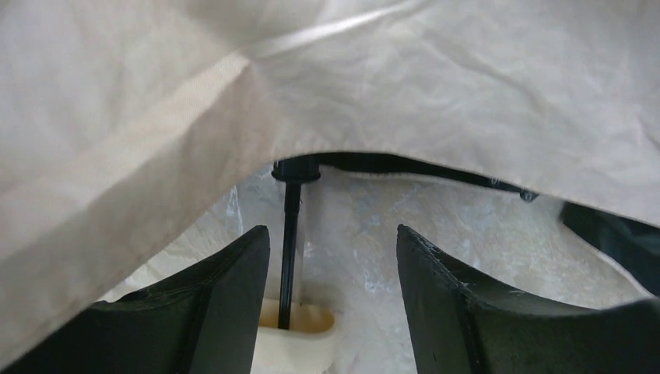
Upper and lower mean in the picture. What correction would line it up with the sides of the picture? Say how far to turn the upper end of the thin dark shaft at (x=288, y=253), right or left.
turn it left by 4 degrees
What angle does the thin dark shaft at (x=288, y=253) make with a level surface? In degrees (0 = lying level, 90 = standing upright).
3 degrees
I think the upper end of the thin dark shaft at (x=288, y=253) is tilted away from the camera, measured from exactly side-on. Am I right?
no
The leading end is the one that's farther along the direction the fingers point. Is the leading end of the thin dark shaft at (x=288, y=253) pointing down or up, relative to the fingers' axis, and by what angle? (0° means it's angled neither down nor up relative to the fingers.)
up by 57 degrees
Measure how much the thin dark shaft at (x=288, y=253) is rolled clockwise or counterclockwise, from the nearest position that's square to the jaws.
clockwise by 6 degrees
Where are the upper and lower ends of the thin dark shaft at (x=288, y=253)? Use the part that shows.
(x=293, y=183) and (x=284, y=329)
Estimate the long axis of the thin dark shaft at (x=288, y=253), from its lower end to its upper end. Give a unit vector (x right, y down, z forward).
x=0.09, y=-0.97, z=-0.22
